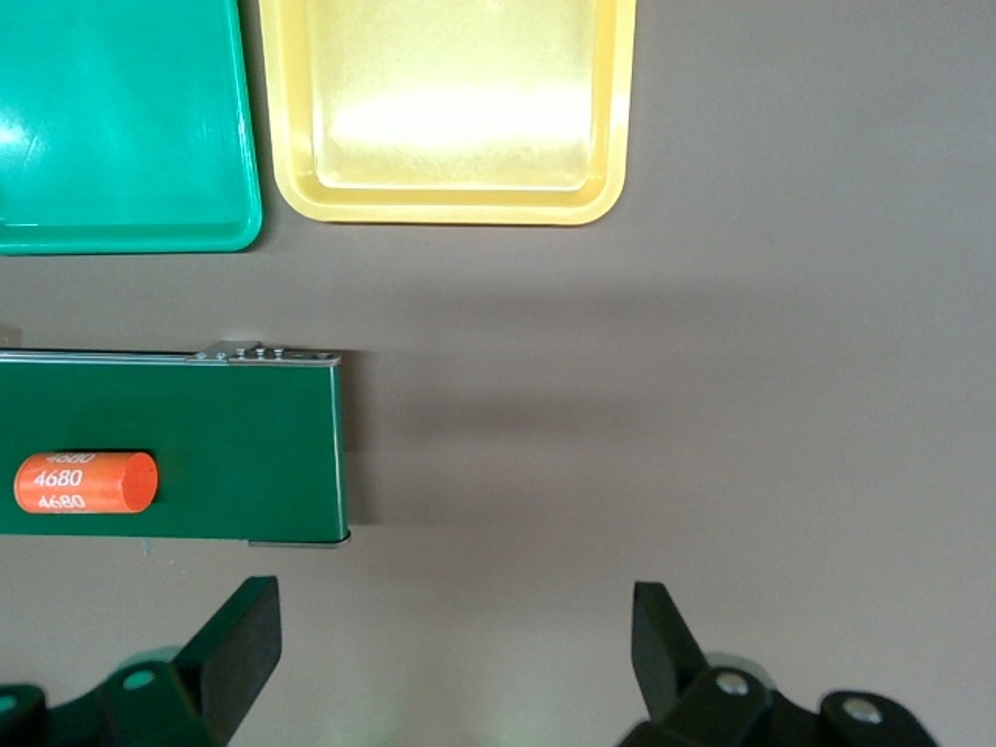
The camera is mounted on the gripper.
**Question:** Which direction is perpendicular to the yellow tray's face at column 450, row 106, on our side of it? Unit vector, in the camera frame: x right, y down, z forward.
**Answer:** x=-0.02, y=0.28, z=-0.96

